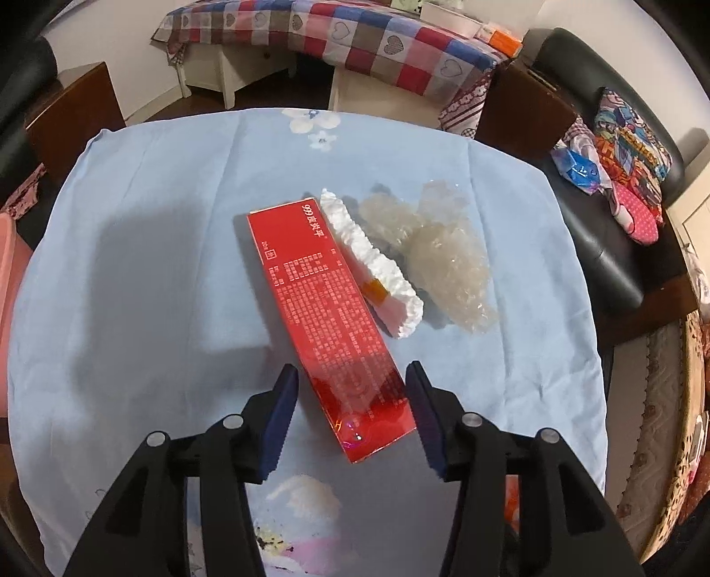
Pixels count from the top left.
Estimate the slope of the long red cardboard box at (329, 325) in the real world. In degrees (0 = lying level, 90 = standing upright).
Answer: 1 degree
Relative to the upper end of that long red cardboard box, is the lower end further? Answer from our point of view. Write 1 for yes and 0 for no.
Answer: 0
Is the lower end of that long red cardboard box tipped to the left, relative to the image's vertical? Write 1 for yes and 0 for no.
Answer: 0
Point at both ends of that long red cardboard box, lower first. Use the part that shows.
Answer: (388, 447) and (275, 201)
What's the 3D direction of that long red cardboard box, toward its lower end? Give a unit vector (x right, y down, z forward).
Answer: [0.43, 0.87, -0.24]
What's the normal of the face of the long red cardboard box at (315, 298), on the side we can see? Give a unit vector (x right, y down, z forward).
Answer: [0.18, -0.36, -0.92]
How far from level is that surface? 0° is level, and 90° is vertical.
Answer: 1 degree
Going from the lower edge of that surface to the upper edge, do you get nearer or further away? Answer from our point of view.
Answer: further away
